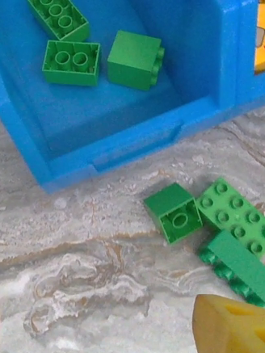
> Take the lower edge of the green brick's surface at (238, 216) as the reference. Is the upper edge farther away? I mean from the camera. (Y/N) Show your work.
Normal (right, down, forward): [0.02, -0.27, -0.96]
Result: Y
